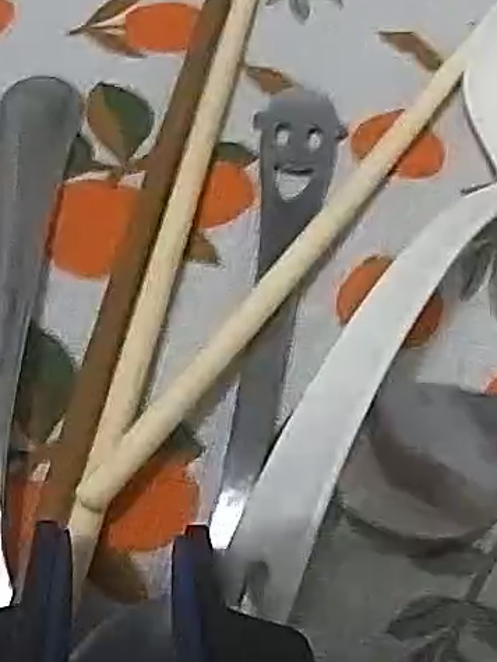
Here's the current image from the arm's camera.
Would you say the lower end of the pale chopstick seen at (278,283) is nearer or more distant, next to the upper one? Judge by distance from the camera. Nearer
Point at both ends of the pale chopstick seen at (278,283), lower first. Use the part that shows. (70,522) and (478,41)
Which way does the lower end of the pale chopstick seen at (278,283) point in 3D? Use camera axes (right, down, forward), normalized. [-0.58, 0.68, -0.44]
